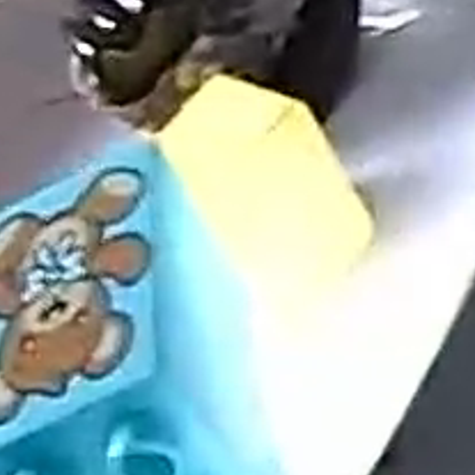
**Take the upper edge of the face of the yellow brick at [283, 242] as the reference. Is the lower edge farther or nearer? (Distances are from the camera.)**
Farther.

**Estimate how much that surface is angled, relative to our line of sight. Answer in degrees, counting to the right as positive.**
38

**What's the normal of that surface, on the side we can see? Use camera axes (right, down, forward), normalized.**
[0.57, 0.21, -0.80]

